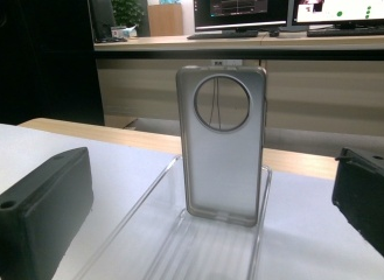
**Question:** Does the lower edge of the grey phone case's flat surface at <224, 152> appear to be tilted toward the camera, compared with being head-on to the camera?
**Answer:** nope

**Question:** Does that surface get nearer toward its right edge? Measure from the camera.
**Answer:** yep

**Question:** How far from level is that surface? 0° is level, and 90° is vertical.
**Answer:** 89°

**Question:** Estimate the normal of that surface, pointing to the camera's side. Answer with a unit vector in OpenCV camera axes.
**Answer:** x=-0.31, y=0.44, z=-0.84

